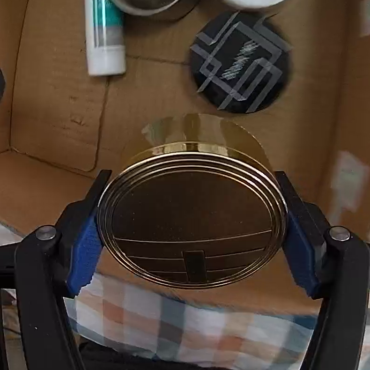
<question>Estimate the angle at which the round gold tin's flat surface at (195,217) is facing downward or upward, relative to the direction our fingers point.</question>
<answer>up by 1 deg</answer>
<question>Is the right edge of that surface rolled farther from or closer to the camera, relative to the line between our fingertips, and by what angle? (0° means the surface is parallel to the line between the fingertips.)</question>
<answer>closer by 2 deg</answer>
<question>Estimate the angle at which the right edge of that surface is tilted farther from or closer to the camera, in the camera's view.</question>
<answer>closer by 2 deg</answer>
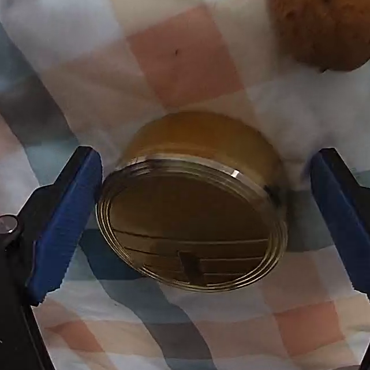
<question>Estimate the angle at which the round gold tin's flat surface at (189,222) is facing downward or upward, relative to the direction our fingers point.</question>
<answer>down by 3 deg</answer>
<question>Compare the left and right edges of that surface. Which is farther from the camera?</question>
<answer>left</answer>
